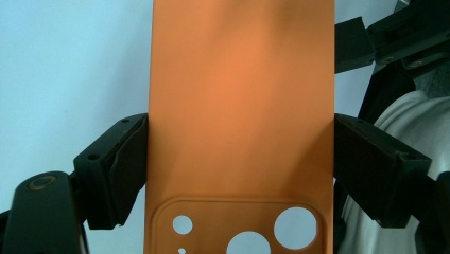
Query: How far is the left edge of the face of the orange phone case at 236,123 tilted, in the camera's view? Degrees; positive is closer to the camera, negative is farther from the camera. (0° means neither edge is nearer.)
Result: 3
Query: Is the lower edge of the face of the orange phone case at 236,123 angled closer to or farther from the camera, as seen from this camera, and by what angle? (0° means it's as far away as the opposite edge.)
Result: 3 deg closer to the camera
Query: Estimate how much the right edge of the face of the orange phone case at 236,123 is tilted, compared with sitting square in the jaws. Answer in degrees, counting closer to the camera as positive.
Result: 0
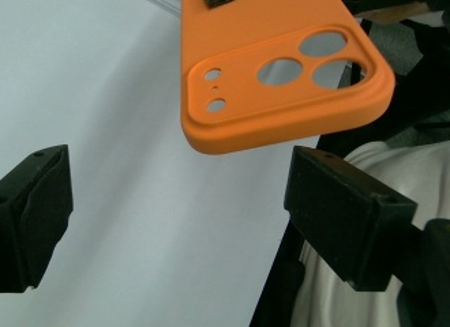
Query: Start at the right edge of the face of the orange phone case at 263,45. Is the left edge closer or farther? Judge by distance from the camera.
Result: Farther
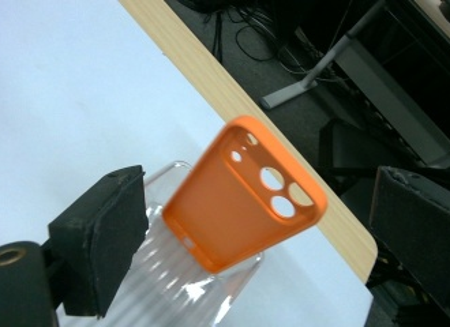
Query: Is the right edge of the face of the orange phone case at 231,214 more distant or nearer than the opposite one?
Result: Nearer
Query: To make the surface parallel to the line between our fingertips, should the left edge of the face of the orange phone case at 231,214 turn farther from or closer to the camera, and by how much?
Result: Turn it 34 deg closer to the camera
